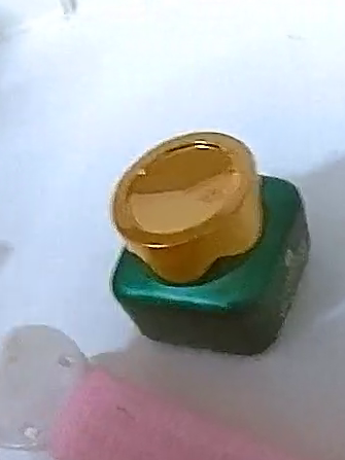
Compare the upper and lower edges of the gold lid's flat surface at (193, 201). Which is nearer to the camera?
the lower edge
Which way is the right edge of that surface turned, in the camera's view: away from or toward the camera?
toward the camera
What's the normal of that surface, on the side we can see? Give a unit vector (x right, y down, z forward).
[-0.33, -0.55, -0.77]
